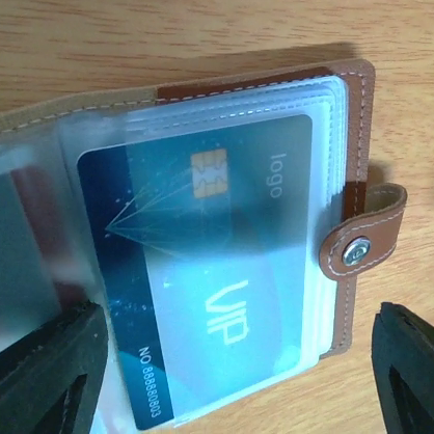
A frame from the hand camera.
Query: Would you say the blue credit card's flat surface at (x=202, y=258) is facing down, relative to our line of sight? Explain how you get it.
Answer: Normal (right, down, forward): [0.38, 0.45, -0.81]
Result: yep
